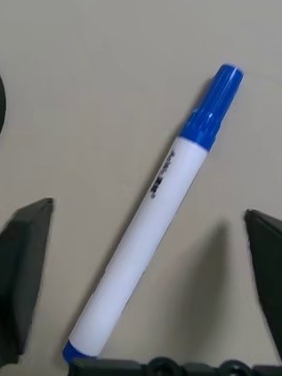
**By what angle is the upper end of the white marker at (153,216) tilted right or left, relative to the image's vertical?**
28 degrees right

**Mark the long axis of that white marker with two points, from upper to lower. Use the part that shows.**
(234,65) and (72,365)

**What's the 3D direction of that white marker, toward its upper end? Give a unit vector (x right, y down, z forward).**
x=0.47, y=-0.88, z=-0.07

